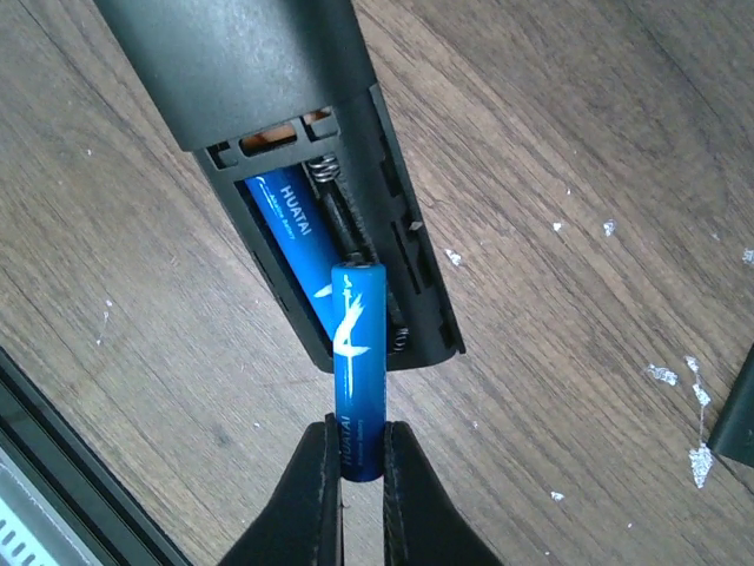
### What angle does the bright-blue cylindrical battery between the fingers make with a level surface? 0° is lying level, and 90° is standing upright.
4°

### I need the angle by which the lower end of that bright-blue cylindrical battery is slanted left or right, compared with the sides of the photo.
0°

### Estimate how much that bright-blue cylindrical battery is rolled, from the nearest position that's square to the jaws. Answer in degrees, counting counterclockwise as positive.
0

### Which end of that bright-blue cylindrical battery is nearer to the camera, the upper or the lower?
upper

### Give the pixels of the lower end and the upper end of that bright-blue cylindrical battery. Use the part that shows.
(360, 481) and (359, 264)

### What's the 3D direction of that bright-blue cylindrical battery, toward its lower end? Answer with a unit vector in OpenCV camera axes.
(0.00, 0.97, 0.23)

